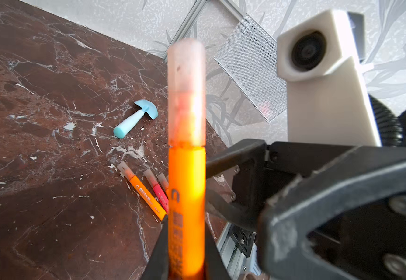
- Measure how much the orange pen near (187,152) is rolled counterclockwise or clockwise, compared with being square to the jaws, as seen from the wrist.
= CCW by 1 degree
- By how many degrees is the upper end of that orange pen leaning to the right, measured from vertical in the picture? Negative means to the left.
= -1
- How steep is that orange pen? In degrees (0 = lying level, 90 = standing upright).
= 37 degrees
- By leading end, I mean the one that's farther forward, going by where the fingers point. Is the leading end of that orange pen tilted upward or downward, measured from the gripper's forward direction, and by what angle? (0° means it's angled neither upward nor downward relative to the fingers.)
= up by 66 degrees
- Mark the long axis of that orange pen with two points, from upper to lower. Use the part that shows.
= (186,38) and (189,279)
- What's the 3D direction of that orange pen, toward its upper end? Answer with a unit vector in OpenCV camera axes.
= (-0.01, -1.00, -0.04)
